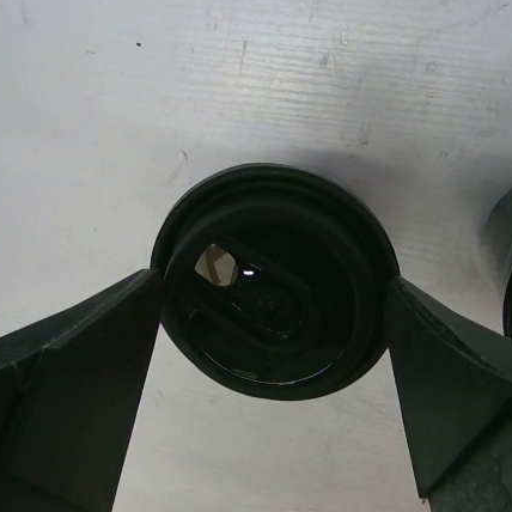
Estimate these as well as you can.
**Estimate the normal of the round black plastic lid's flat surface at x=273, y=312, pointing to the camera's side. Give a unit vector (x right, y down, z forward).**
(-0.21, 0.31, -0.93)

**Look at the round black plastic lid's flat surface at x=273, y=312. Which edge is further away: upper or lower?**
the lower edge

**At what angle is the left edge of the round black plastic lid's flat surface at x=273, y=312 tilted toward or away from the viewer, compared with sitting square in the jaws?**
7 degrees away from the viewer

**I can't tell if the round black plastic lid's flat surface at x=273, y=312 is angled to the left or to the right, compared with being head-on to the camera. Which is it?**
to the left

